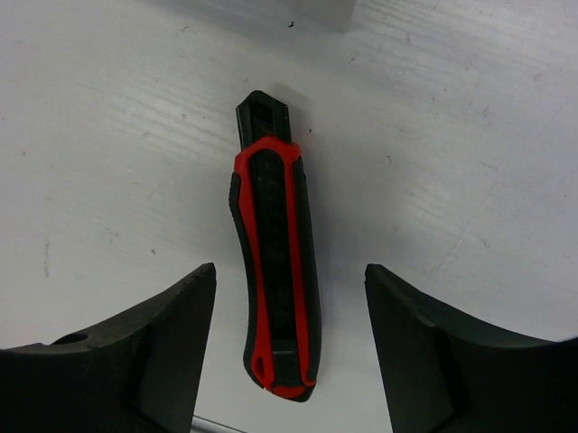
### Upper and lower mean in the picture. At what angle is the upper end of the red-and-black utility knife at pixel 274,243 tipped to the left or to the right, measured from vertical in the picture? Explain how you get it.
Ends: upper 257,91; lower 293,403
Result: left by 6°

